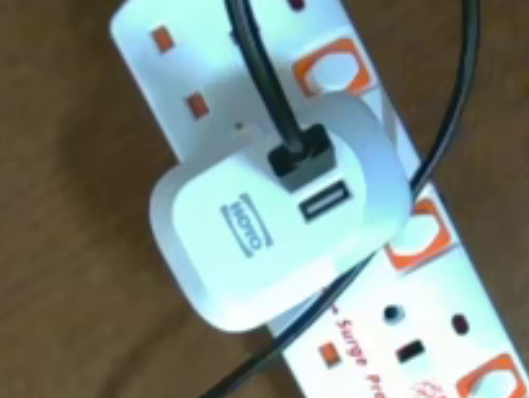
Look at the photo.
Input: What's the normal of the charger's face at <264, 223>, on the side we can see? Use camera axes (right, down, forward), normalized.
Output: [-0.04, -0.08, -1.00]
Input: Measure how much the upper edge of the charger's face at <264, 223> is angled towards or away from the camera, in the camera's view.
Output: 3 degrees away
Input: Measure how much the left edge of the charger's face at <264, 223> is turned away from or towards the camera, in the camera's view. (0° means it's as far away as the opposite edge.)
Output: 2 degrees away
